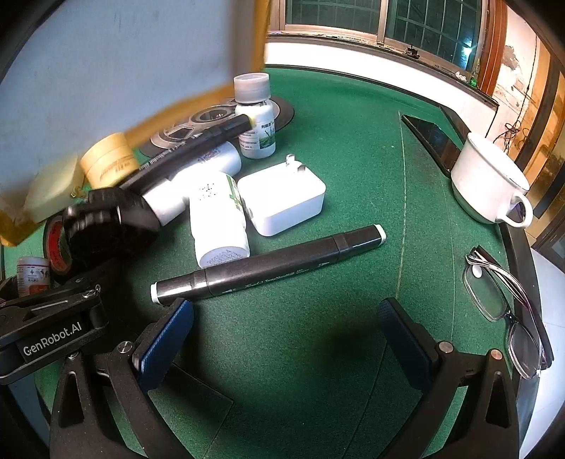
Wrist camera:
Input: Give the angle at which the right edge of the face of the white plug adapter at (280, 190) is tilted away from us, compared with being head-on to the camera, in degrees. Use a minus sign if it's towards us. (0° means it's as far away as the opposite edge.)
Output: 3
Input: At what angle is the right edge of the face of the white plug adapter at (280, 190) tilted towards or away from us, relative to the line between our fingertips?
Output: 3° away
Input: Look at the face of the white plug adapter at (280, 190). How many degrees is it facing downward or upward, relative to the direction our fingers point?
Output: 45° up
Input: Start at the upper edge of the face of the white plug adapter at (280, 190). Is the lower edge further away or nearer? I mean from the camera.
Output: nearer
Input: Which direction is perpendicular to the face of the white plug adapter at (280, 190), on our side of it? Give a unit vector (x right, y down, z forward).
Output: [0.05, -0.54, -0.84]
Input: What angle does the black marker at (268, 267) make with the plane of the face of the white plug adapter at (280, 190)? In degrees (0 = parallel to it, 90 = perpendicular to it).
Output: 2°
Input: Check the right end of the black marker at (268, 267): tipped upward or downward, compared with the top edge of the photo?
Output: up
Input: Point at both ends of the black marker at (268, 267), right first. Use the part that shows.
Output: (386, 234) and (150, 295)
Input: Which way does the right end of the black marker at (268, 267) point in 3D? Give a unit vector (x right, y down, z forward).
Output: [0.96, -0.23, 0.16]
